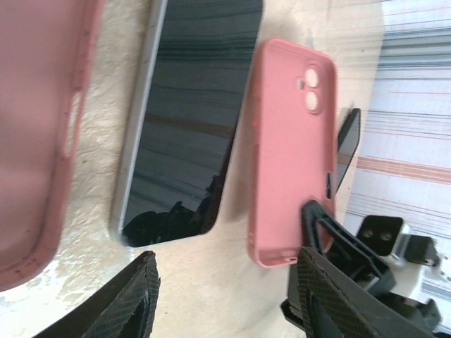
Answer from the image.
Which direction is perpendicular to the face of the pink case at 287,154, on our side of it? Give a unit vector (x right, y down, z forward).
(0.52, 0.02, -0.85)
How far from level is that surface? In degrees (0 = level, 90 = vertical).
26°
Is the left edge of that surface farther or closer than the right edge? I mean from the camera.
Closer
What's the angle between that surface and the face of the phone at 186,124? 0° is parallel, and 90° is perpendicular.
25°
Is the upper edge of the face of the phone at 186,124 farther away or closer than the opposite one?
Closer
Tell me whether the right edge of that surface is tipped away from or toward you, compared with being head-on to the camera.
Away
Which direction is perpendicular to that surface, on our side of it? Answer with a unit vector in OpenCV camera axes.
(0.80, 0.20, -0.57)
